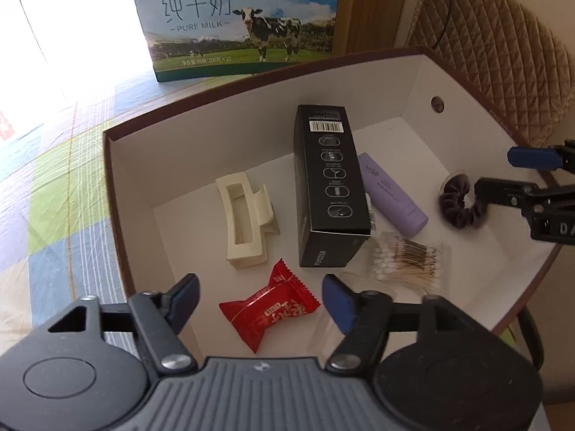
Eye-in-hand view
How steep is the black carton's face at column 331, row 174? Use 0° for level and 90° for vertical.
3 degrees
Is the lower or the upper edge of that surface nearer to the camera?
lower
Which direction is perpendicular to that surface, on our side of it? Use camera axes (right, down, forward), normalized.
x=0.01, y=-0.46, z=-0.89
